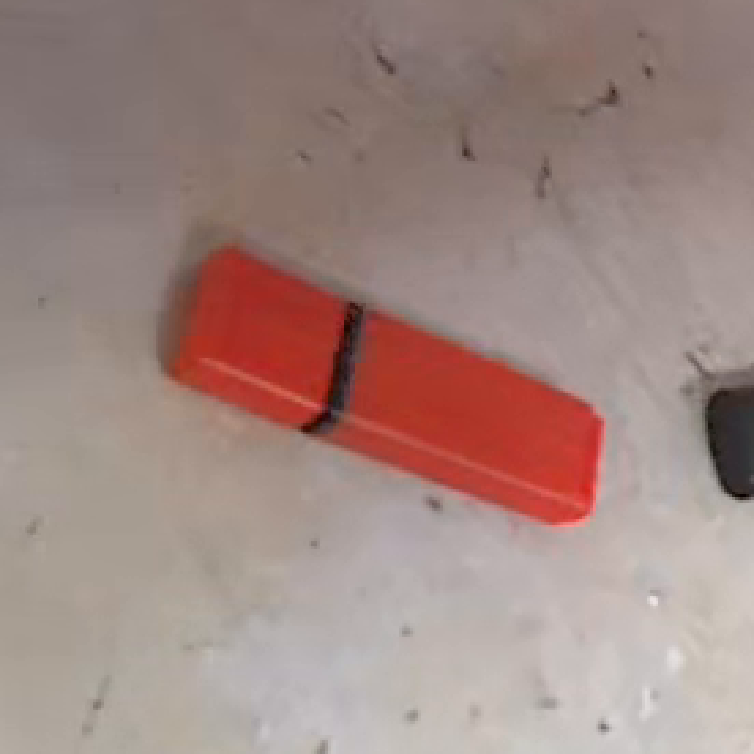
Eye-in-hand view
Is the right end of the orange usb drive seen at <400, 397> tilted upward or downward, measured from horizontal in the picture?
Downward

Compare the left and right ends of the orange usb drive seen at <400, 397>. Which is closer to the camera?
The left end

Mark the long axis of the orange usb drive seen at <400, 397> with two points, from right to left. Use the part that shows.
<602, 478> and <180, 309>

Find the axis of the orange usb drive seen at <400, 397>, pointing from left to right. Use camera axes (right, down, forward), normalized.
(0.87, 0.35, 0.35)

